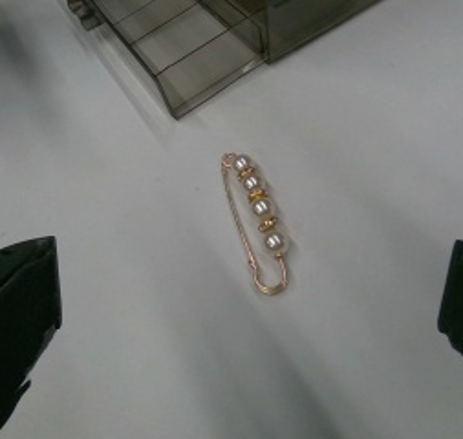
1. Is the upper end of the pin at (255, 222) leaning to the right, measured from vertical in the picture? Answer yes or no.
No.
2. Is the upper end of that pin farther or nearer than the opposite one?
Farther.
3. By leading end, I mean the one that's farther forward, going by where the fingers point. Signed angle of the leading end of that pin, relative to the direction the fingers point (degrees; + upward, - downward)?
44
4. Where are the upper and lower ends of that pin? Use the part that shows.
(231, 152) and (280, 292)
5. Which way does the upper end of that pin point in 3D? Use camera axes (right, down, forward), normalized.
(-0.27, -0.85, 0.46)
